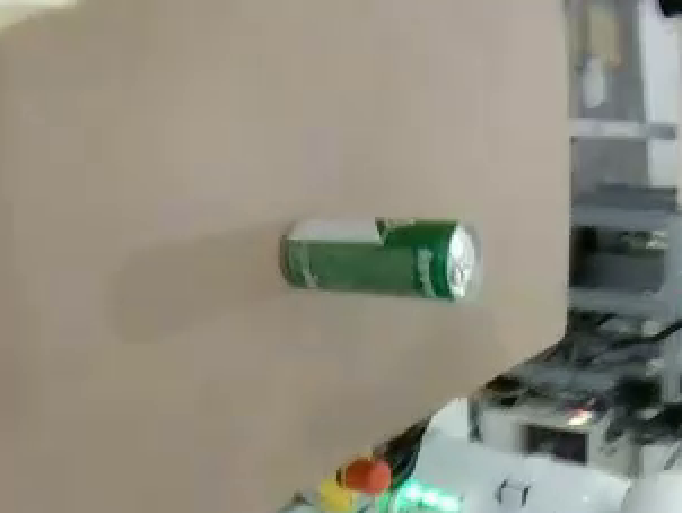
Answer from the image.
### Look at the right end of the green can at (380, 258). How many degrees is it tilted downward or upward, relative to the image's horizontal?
0 degrees.

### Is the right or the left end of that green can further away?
Left.

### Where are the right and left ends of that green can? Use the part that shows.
(480, 259) and (281, 259)

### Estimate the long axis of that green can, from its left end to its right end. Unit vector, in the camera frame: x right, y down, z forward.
[0.85, -0.01, -0.52]

